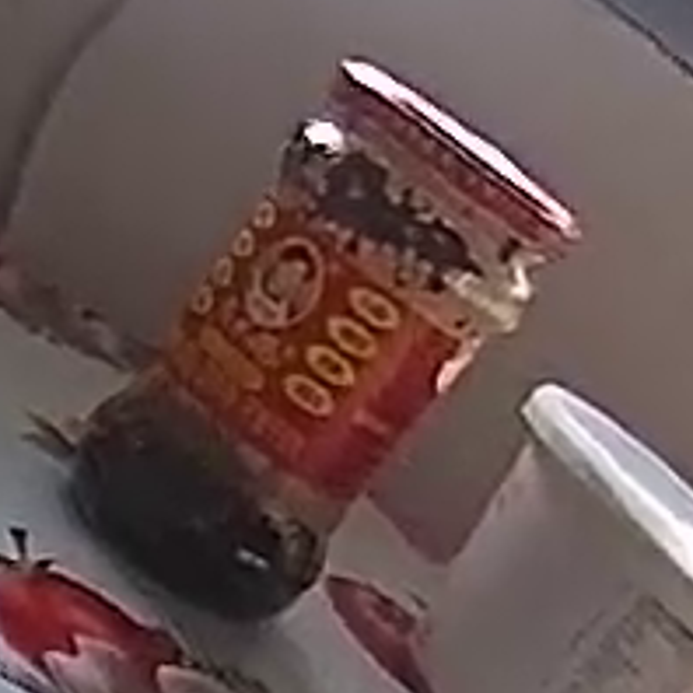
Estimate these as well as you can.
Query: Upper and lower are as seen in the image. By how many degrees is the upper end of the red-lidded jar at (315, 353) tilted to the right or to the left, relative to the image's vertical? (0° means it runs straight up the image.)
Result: 35° right.
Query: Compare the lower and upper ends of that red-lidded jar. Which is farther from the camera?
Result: Lower.
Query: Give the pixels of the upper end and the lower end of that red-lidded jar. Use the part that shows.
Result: (470, 129) and (155, 580)
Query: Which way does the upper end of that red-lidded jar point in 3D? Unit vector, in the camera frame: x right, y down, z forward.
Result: [0.58, -0.80, -0.16]
